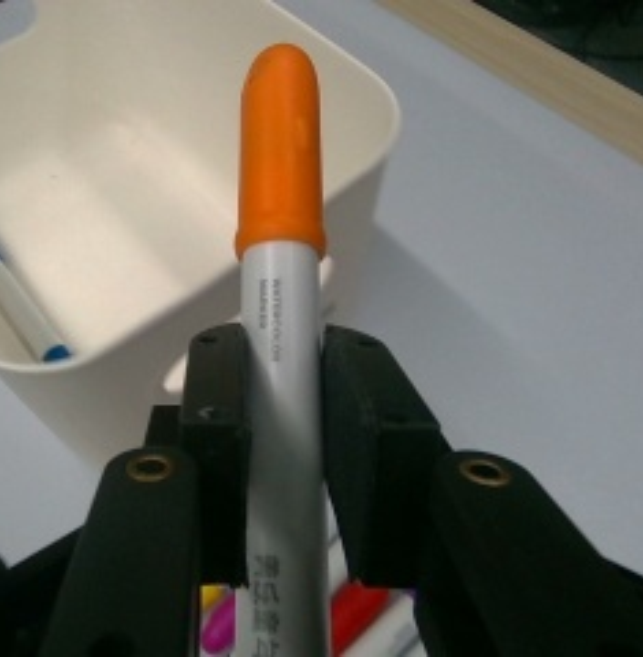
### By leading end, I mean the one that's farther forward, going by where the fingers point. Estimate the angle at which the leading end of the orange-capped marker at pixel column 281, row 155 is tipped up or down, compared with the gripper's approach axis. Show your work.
Ends: upper column 282, row 45; lower column 280, row 255
Axis, lower to upper (right, down, forward): (-0.01, -0.95, 0.31)
Fingers: (-0.16, -0.31, 0.94)
Result: Up by 54°

